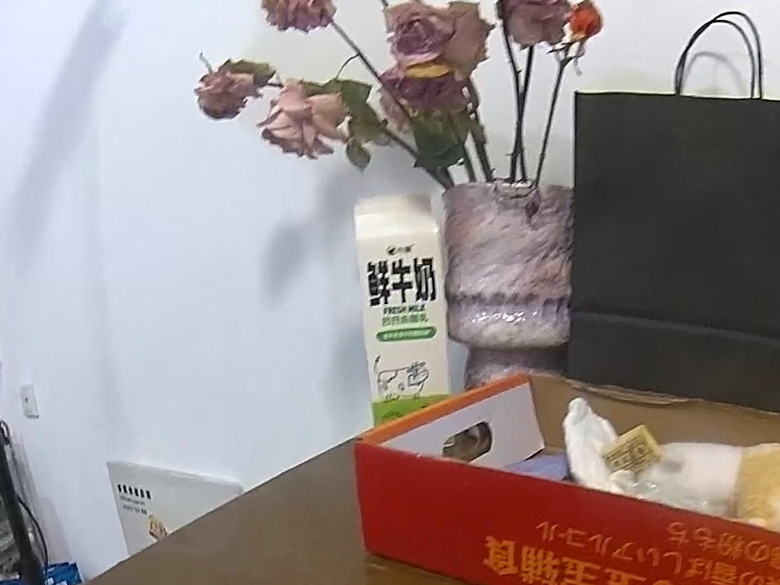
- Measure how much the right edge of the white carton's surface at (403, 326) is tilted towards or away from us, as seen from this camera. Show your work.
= Normal (right, down, forward): (0.04, 0.03, -1.00)
Result: away by 4°
